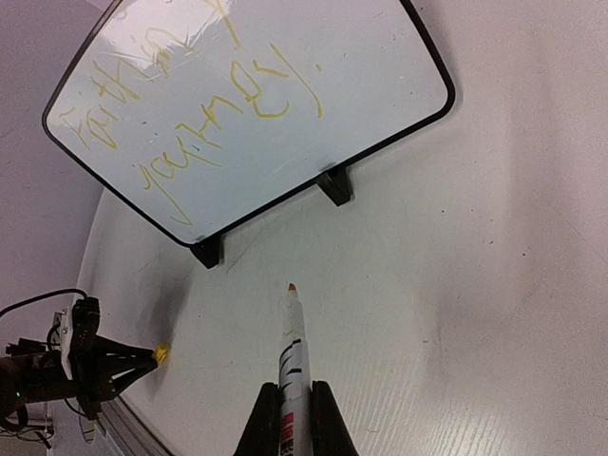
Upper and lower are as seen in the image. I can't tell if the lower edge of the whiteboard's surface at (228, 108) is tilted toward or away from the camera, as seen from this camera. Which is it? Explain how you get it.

Normal (right, down, forward): (-0.05, 0.69, -0.72)
Result: away from the camera

